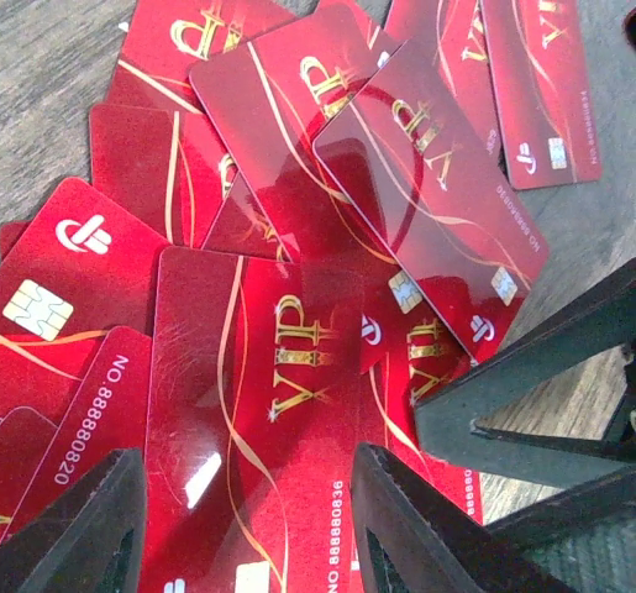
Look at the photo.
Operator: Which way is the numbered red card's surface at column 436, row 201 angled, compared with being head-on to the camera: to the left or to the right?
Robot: To the right
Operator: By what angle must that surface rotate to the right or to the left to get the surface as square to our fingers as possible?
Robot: Turn it to the left by 30°
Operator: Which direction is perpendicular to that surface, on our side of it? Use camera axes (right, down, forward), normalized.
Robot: x=0.57, y=-0.07, z=-0.82
